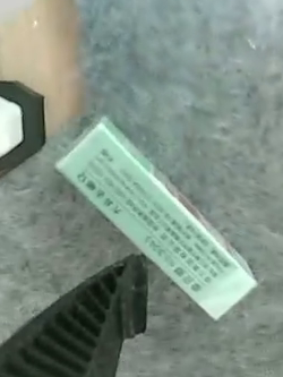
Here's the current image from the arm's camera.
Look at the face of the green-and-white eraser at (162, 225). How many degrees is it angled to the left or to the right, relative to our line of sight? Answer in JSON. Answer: {"direction": "right", "degrees": 2}
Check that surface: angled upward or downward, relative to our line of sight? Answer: down
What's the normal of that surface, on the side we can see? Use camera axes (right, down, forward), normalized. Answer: [0.00, 0.24, -0.97]
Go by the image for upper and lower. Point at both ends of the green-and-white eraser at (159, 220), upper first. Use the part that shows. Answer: (79, 138) and (239, 302)
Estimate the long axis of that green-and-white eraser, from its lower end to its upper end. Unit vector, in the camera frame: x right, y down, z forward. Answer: [-0.68, -0.71, -0.18]
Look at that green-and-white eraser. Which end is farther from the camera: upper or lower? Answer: lower
